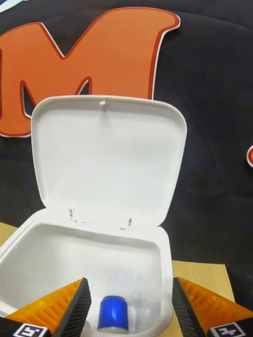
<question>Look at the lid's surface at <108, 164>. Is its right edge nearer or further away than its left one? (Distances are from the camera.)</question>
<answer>nearer</answer>
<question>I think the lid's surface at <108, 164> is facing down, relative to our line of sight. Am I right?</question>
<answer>yes</answer>
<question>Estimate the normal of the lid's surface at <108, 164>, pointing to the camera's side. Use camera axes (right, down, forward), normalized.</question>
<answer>(-0.18, 0.43, -0.89)</answer>
